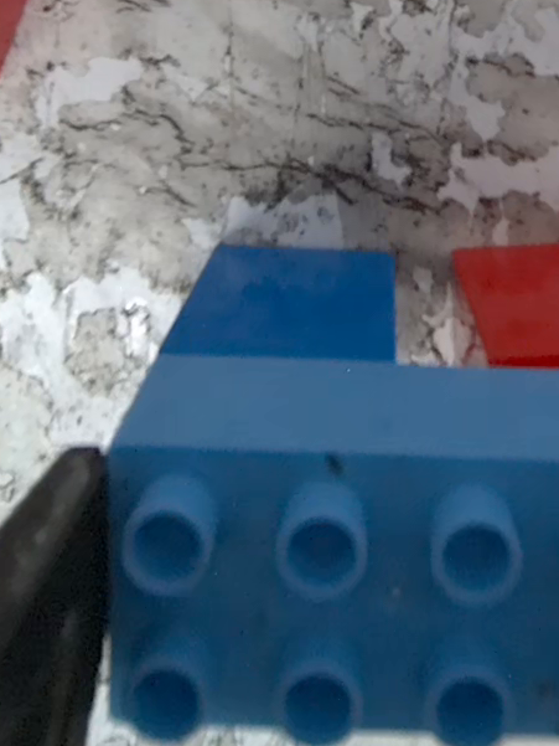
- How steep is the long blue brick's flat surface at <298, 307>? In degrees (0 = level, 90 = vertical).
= 89 deg
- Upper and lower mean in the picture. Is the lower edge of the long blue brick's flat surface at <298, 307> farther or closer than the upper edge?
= Closer
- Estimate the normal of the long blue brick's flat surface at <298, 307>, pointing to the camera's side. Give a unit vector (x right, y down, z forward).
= (0.03, -0.88, -0.47)
